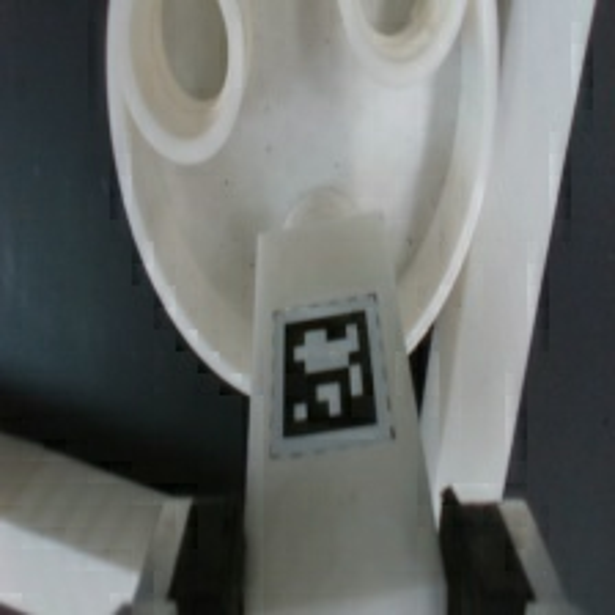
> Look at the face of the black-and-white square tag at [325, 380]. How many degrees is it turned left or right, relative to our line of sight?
7 degrees left.
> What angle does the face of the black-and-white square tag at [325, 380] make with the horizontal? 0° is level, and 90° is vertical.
60 degrees.
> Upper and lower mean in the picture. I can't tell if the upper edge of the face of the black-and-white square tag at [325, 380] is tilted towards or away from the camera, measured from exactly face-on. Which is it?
Away.
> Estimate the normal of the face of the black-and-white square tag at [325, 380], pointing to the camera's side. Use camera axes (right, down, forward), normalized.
x=-0.13, y=-0.68, z=-0.72
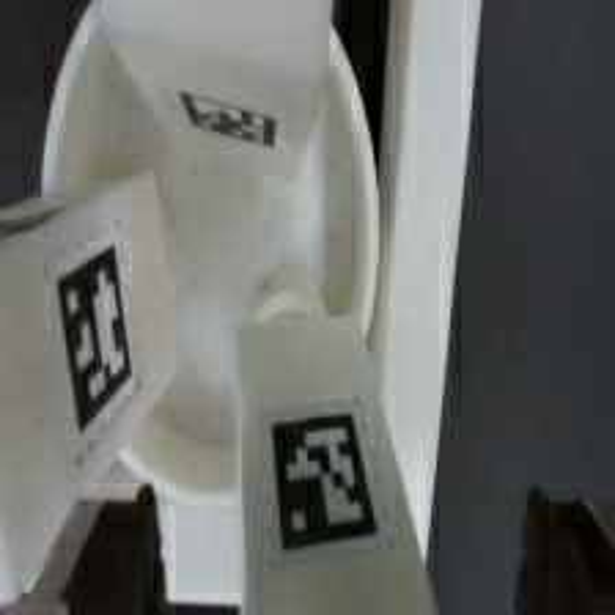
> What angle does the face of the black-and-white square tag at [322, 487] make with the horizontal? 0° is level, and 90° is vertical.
69 degrees.
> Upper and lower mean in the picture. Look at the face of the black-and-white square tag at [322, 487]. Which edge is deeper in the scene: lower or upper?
Upper.
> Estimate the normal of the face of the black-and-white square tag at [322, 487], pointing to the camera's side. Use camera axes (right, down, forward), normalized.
x=0.03, y=-0.81, z=-0.58
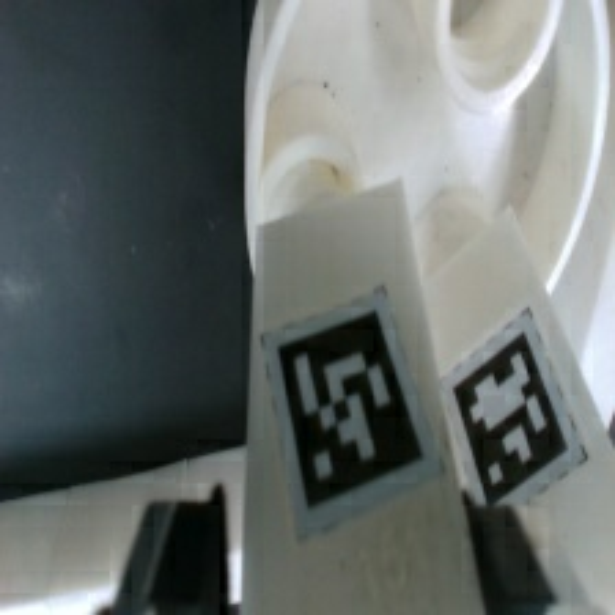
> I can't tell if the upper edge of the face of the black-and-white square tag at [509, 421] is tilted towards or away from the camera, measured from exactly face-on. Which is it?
Away.
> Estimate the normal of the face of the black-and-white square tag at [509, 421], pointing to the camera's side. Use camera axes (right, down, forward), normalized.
x=-0.47, y=-0.45, z=-0.76
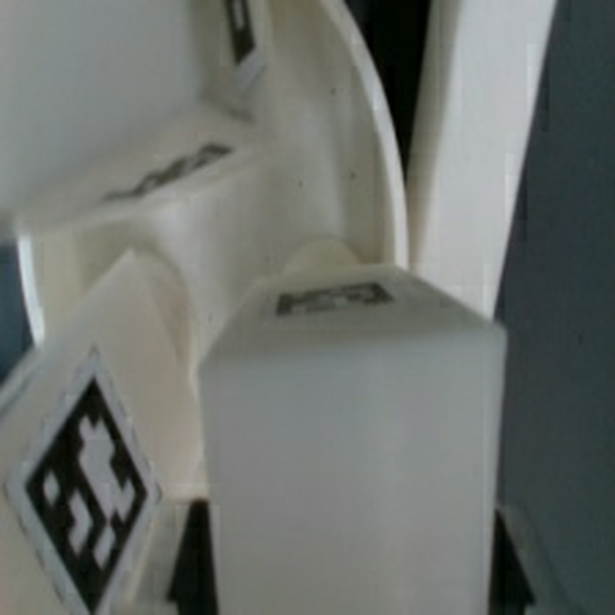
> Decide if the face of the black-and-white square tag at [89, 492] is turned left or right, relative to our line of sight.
Right.
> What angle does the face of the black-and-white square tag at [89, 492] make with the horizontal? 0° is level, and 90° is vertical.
71 degrees.
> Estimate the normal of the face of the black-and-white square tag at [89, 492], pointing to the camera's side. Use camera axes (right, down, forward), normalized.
x=0.81, y=-0.34, z=-0.47
